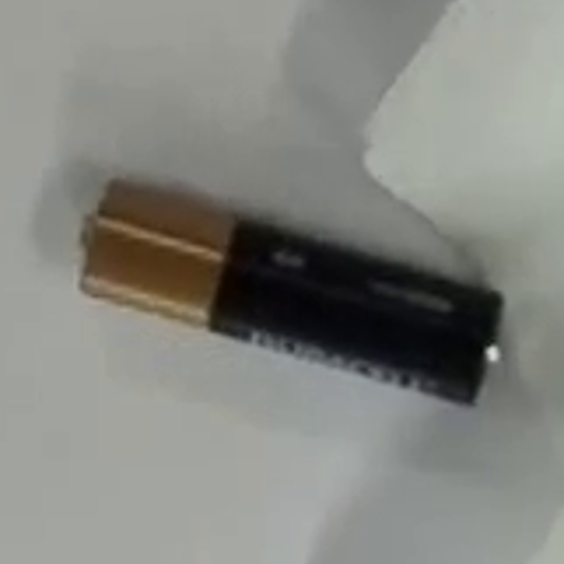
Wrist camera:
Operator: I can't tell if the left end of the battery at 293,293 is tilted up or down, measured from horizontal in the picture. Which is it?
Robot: up
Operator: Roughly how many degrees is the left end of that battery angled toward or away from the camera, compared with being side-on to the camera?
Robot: 0 degrees
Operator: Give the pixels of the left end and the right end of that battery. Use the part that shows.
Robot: 80,227 and 499,358
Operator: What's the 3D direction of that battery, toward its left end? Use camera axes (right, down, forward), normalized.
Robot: (-0.95, -0.30, 0.01)
